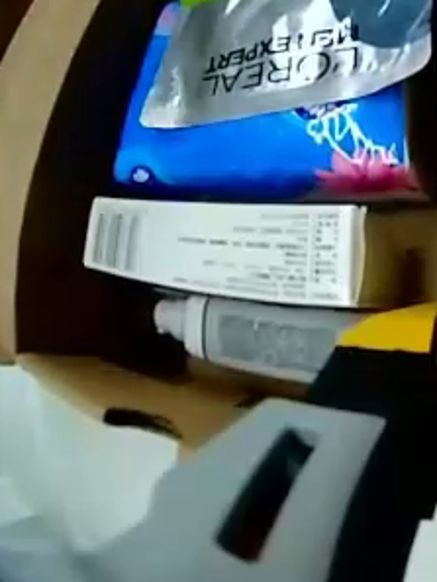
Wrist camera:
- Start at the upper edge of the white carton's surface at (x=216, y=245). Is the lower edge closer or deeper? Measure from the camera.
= Closer.
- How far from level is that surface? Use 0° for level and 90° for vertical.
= 3°.
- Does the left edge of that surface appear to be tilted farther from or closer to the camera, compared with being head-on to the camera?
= Farther.
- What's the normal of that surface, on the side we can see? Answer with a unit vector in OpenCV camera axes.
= [-0.55, -0.15, -0.82]
